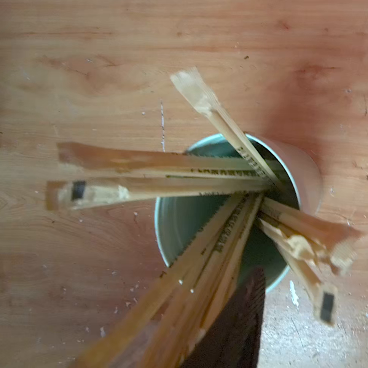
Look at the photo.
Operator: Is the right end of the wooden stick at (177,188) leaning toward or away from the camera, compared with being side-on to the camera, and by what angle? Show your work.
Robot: Ends: right (269,184); left (46,193)
Axis, left to right (right, down, forward): (0.88, 0.01, 0.48)
Result: 30° away
